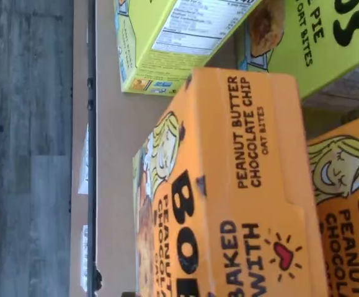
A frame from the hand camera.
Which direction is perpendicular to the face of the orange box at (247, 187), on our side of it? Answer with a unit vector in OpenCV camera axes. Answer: [0.26, -0.26, -0.93]
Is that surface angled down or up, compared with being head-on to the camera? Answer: up
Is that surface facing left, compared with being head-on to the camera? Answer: nope
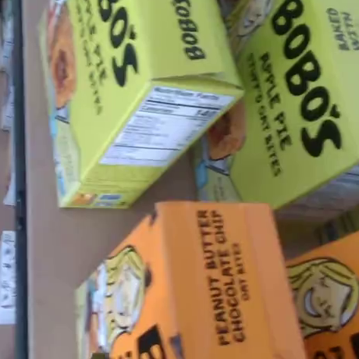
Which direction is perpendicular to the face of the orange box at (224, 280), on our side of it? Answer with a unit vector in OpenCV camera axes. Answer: [0.36, -0.40, -0.84]
